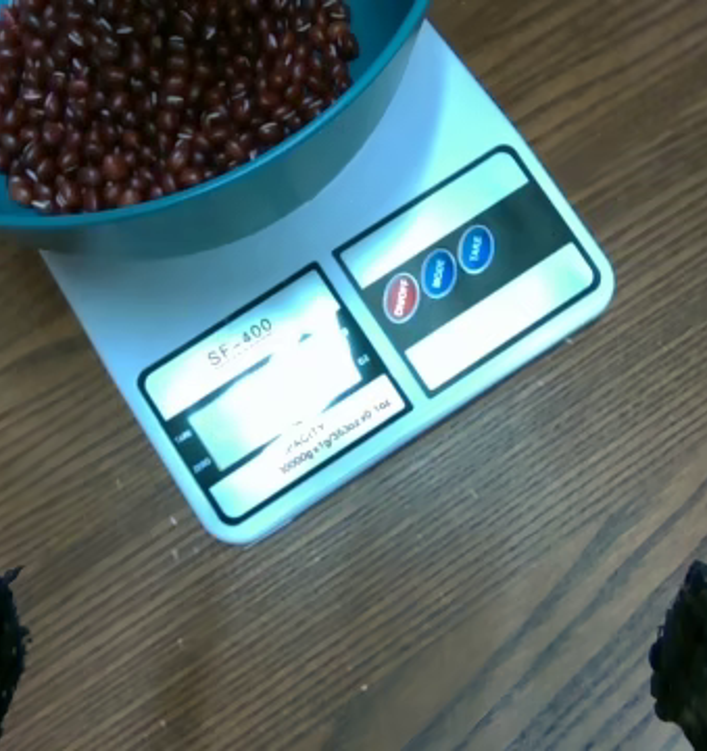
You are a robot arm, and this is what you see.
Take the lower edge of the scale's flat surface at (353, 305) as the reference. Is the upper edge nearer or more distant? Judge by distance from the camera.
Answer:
more distant
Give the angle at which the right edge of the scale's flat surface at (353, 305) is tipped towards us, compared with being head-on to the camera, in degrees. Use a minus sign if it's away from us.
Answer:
1
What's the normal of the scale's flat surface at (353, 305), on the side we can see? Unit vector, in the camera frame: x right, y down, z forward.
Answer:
(-0.01, -0.13, -0.99)
